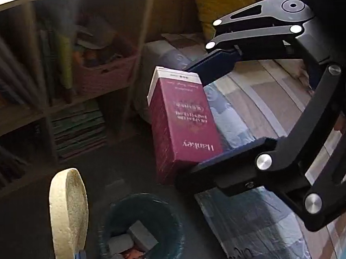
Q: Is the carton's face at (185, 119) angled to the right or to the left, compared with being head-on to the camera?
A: To the right
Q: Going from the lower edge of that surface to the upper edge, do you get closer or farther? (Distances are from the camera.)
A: Farther
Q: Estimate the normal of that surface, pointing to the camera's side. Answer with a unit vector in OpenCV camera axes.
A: (0.31, -0.59, -0.75)
